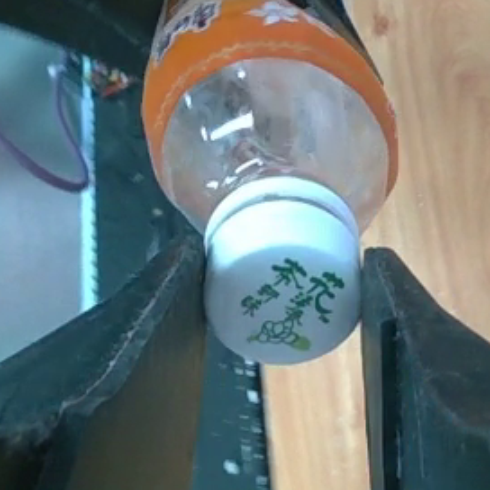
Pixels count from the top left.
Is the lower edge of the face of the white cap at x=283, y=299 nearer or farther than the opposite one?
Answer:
Farther.
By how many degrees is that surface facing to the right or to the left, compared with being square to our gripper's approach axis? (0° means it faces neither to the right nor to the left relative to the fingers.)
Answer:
1° left.
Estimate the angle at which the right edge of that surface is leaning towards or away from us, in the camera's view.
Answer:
4° towards.
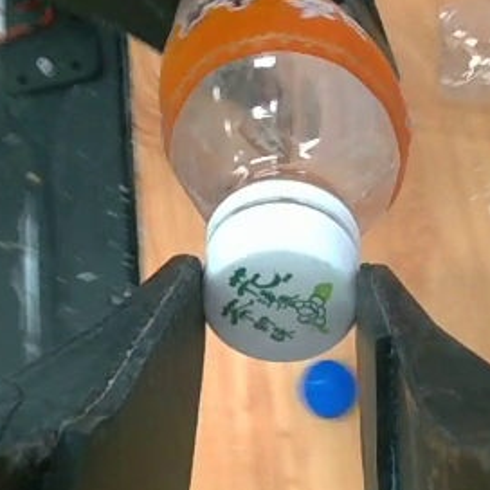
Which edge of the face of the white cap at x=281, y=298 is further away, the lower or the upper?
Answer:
Lower.
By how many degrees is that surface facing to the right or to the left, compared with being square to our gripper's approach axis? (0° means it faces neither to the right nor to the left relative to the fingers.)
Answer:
2° right.
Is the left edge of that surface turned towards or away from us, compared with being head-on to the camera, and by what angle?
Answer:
1° away.
